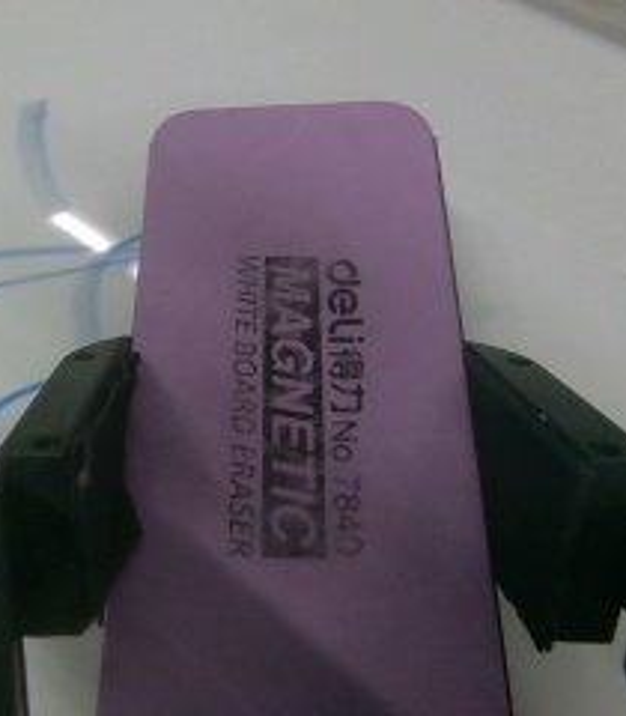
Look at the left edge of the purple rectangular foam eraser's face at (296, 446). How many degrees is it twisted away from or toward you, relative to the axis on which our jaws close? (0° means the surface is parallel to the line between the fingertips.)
6 degrees away
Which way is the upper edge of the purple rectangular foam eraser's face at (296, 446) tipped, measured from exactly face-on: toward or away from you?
away
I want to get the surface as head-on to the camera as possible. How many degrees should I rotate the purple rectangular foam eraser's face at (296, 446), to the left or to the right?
0 degrees
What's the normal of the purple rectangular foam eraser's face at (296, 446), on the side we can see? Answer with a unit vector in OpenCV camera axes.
x=0.03, y=-0.33, z=-0.94
